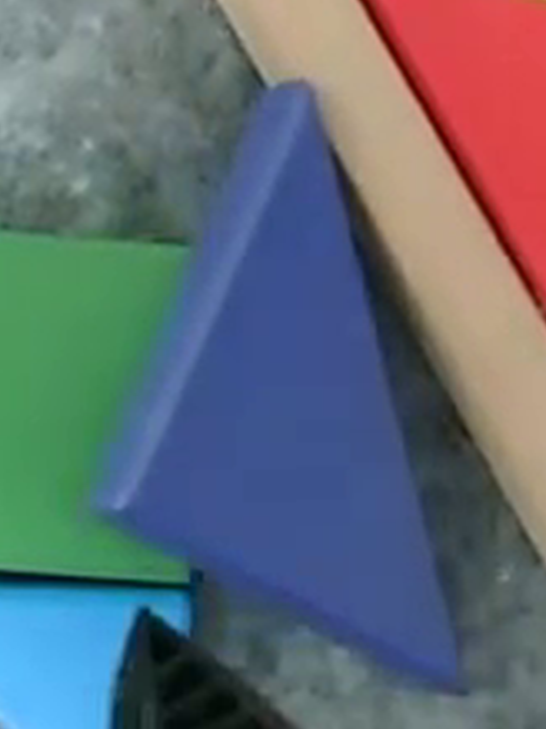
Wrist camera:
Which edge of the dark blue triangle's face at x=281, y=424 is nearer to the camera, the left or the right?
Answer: Left.
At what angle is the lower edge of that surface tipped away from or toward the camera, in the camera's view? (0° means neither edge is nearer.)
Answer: 3° toward.
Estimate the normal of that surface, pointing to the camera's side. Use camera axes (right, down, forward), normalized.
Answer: [0.49, -0.09, -0.87]
